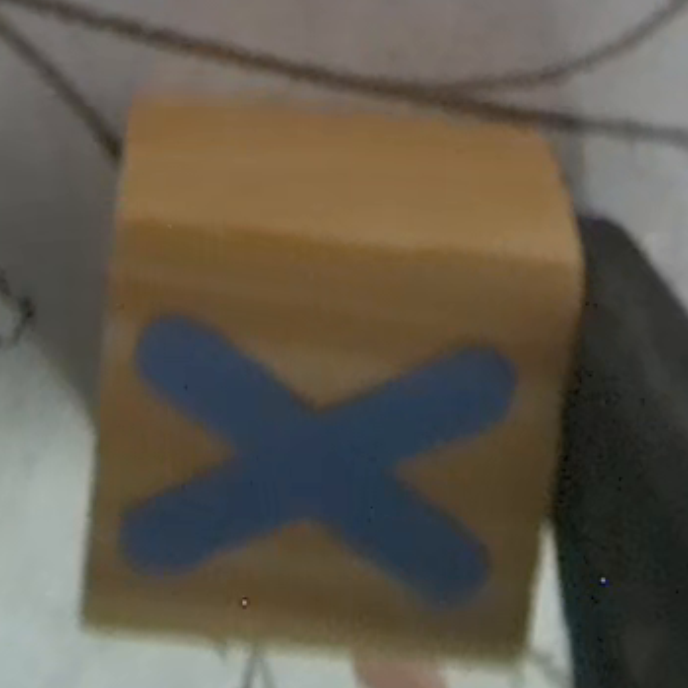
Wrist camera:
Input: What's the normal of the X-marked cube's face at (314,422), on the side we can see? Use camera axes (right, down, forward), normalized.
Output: x=0.05, y=0.61, z=-0.79
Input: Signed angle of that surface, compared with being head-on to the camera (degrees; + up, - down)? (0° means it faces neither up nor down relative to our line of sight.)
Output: -40
